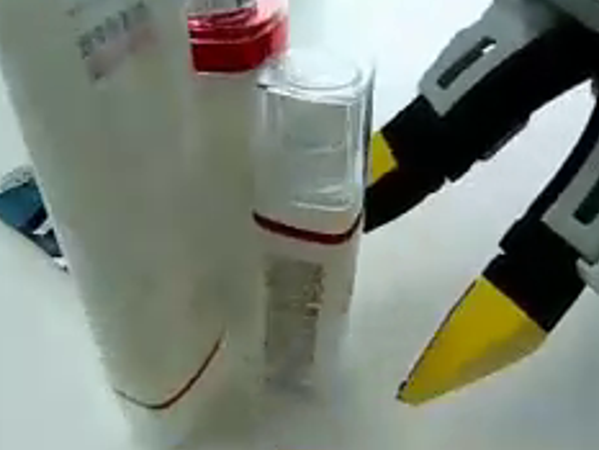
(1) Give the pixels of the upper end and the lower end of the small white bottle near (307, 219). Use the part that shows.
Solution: (312, 50) and (294, 388)
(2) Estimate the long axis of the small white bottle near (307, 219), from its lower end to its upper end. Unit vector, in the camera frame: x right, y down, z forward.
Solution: x=0.04, y=-0.80, z=-0.61
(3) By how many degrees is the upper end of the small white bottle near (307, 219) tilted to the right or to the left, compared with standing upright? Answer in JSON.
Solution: {"direction": "left", "degrees": 1}
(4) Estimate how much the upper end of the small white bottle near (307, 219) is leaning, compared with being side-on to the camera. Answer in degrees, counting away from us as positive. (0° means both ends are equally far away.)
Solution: -41
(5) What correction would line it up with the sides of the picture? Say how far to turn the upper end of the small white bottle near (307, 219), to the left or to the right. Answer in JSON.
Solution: {"turn": "left", "degrees": 3}
